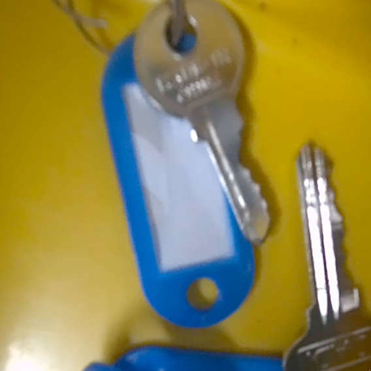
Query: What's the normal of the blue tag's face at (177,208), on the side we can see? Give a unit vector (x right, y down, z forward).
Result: x=0.03, y=0.07, z=-1.00
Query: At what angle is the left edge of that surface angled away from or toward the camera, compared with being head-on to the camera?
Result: toward by 1°
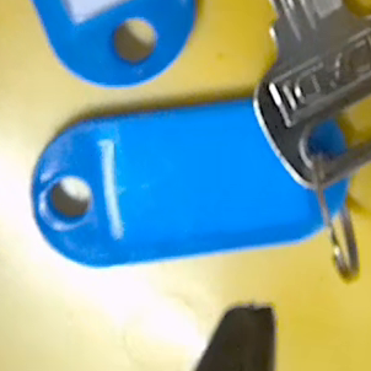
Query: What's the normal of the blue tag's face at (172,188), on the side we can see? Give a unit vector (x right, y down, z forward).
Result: x=-0.13, y=0.45, z=-0.88
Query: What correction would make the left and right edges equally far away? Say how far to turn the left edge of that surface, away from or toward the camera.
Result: turn it toward the camera by 9°
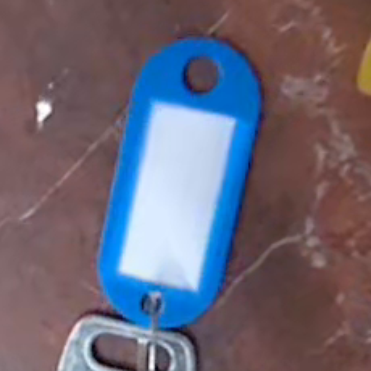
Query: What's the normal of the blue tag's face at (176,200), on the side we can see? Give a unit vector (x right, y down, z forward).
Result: x=0.04, y=0.09, z=-1.00
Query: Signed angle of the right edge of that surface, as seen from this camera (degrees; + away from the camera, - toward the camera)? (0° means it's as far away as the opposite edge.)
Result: 2
